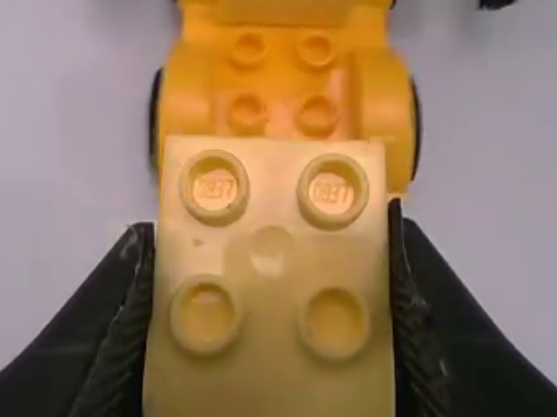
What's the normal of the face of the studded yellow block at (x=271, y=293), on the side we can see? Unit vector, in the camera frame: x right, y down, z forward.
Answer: x=-0.02, y=-0.12, z=-0.99
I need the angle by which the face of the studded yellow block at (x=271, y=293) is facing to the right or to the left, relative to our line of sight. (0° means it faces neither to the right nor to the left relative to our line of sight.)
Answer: 2 degrees to the left.
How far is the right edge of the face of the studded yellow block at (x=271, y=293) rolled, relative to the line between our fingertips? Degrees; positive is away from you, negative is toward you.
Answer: -3
